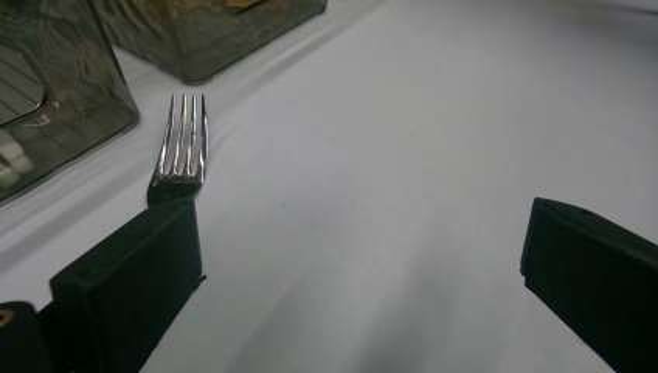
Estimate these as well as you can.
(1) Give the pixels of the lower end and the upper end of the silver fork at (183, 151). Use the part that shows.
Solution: (172, 208) and (194, 93)
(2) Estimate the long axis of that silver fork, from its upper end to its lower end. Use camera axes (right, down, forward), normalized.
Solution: (0.13, 0.77, -0.62)
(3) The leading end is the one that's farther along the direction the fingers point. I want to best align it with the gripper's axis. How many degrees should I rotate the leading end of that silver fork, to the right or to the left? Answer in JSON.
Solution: {"turn": "right", "degrees": 9}
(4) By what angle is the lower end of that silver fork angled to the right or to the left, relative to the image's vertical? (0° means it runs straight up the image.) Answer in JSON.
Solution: {"direction": "left", "degrees": 11}
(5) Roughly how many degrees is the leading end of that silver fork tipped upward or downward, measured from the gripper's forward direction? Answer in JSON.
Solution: {"direction": "up", "degrees": 33}
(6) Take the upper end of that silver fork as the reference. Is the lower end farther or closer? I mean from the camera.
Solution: closer
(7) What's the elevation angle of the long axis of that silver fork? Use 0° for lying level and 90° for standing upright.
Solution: 0 degrees
